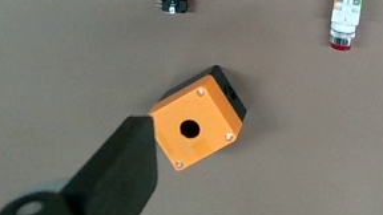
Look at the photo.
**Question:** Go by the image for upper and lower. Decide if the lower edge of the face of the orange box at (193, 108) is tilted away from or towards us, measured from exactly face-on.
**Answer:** away from us

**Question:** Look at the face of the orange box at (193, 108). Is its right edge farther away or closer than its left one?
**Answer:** closer

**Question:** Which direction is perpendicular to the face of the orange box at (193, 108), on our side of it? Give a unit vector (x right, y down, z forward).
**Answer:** (-0.26, 0.39, -0.88)

